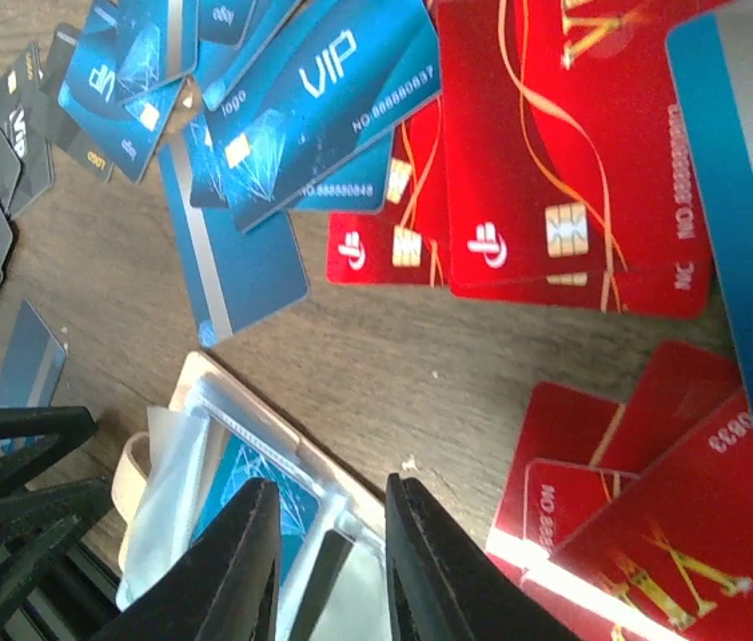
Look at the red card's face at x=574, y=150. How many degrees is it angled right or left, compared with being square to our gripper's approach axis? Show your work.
Normal (right, down, forward): x=-0.50, y=-0.01, z=-0.87
Fingers: x=-0.08, y=-0.42, z=0.90
Result: 38° left.
